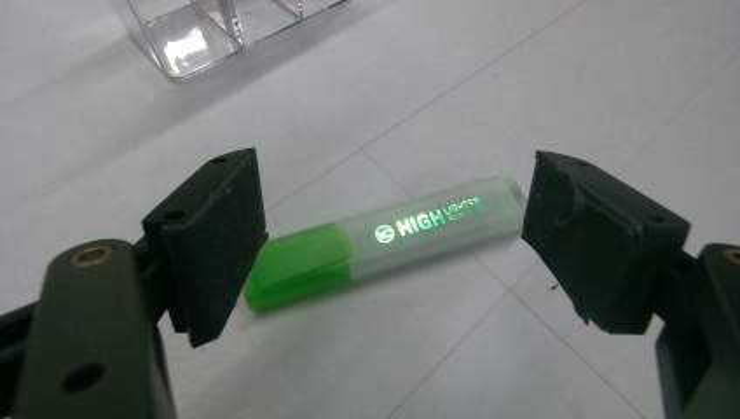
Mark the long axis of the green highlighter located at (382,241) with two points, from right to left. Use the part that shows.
(524,196) and (241,286)
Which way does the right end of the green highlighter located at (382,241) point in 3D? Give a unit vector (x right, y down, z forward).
x=0.94, y=-0.28, z=0.22
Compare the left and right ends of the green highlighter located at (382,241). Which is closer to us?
Left
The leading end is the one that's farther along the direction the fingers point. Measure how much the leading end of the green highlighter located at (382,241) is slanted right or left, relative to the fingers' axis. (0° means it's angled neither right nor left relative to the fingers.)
73 degrees right
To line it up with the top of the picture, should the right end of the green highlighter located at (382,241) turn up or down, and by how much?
Turn it 18 degrees down
